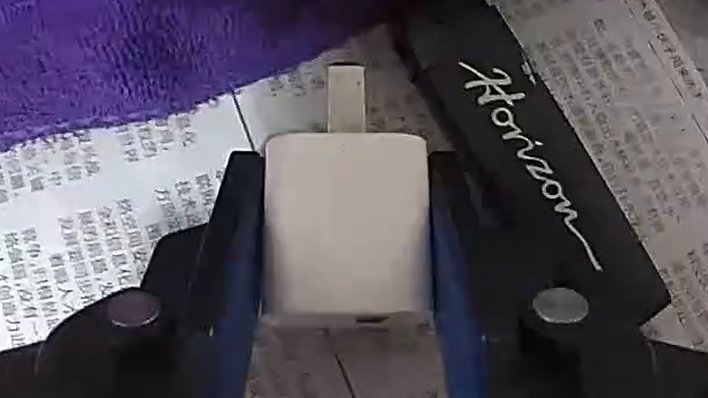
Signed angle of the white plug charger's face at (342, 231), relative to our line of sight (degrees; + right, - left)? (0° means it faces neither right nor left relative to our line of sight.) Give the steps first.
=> Normal (right, down, forward): (0.03, -0.07, -1.00)
Result: 1
